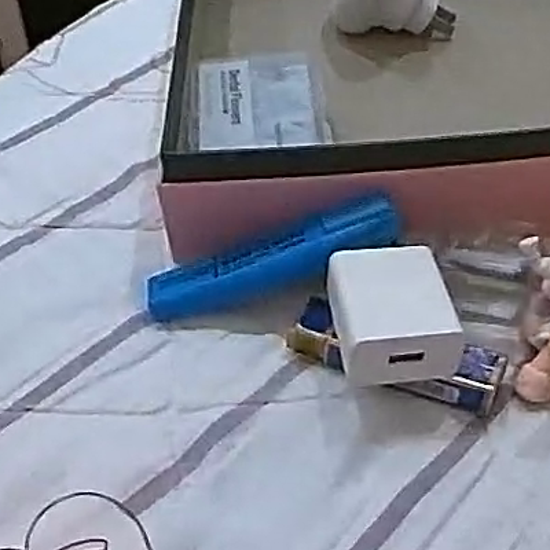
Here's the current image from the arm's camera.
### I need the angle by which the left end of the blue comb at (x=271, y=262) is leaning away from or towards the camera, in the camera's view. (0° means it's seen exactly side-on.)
away from the camera by 10 degrees

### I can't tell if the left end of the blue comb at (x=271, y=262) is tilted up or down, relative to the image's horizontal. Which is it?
down

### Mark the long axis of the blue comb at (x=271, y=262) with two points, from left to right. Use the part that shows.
(x=146, y=312) and (x=395, y=207)

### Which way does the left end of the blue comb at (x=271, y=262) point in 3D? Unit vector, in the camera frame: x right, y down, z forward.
x=-0.91, y=0.39, z=0.17

